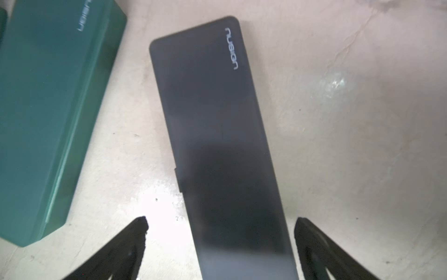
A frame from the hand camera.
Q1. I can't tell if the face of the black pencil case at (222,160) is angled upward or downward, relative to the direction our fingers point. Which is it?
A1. Up.

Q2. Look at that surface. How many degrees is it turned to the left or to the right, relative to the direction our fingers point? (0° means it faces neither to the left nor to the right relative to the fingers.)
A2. 1° left.

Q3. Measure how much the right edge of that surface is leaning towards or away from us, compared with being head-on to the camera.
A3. 1° towards.

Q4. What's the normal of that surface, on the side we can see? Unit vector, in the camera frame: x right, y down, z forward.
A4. [0.00, 0.01, -1.00]

